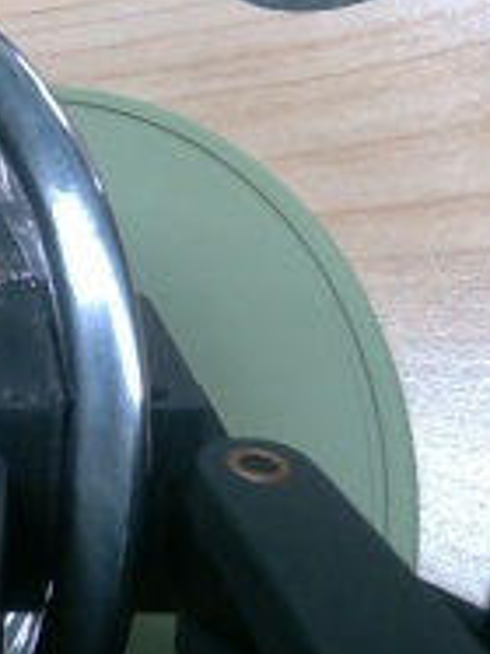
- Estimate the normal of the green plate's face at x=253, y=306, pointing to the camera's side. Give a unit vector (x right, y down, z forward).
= (-0.14, -0.33, -0.93)
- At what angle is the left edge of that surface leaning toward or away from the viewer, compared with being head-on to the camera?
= 8° away from the viewer
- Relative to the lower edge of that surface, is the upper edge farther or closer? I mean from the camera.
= Farther
